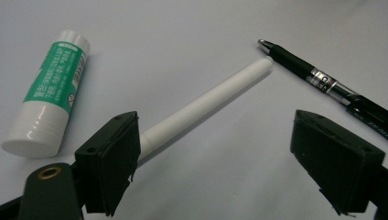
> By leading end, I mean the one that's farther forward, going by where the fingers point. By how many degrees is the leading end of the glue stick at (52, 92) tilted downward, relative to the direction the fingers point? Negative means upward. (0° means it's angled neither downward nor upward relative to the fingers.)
-39
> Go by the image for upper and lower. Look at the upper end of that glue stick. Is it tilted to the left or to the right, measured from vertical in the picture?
Right.
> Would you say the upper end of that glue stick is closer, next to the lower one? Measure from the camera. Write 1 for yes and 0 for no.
0
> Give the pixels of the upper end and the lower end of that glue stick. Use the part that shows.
(76, 32) and (27, 157)
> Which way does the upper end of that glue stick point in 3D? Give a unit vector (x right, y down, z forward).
[-0.09, -0.83, 0.55]
